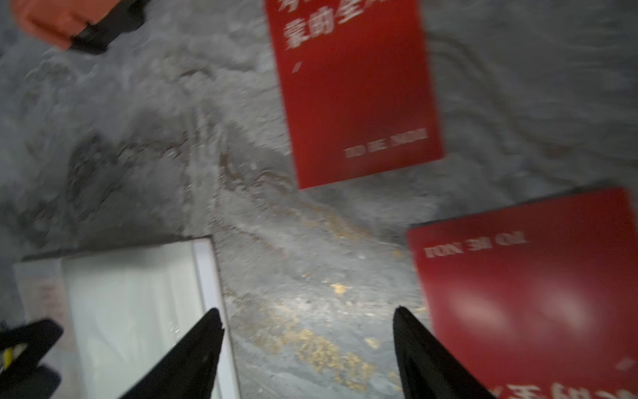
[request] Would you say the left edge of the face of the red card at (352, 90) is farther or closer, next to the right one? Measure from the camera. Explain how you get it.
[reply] Normal (right, down, forward): x=-0.33, y=0.11, z=-0.94
Result: Farther
